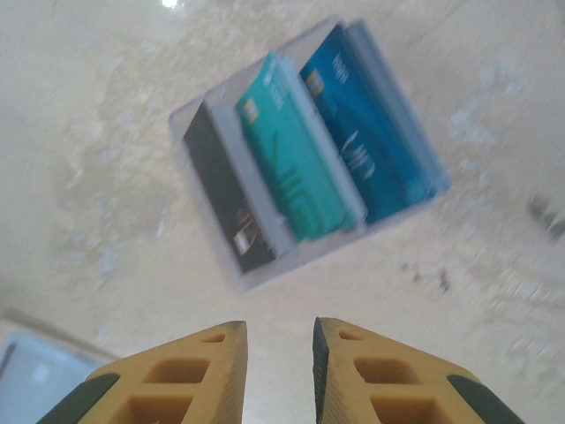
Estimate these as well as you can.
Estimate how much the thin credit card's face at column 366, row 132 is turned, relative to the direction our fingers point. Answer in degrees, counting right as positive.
-45
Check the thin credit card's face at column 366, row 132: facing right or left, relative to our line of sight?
left
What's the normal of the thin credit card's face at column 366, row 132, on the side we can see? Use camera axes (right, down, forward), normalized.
(-0.71, 0.25, -0.66)
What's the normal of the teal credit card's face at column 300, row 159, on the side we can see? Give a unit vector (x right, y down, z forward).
(-0.71, 0.25, -0.66)
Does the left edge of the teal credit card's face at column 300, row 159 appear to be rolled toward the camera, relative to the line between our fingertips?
no
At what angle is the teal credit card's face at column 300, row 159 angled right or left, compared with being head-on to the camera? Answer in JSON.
{"direction": "left", "degrees": 43}
